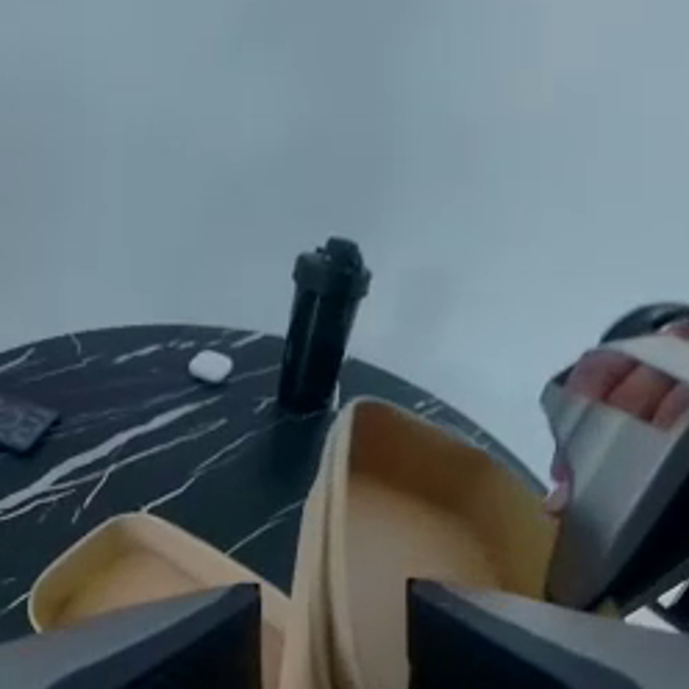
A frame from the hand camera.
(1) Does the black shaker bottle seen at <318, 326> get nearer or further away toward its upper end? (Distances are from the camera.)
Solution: nearer
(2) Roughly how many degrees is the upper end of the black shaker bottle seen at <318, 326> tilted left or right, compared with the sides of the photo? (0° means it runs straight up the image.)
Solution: right by 13°
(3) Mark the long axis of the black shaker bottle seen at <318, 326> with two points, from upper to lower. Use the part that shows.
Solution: <338, 238> and <298, 413>
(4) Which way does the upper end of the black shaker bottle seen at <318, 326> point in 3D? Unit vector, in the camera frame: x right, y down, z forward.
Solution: x=0.23, y=-0.87, z=-0.44
